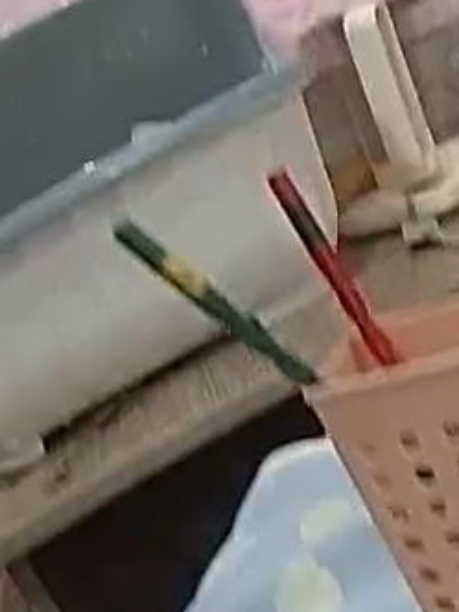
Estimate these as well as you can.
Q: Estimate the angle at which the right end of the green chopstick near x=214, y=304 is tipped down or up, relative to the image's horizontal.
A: Down by 39°
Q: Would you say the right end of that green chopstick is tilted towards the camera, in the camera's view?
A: No
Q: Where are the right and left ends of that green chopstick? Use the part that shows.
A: x=315, y=384 and x=115, y=223
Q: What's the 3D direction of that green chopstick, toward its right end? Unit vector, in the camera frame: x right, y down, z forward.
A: [0.77, 0.61, 0.17]
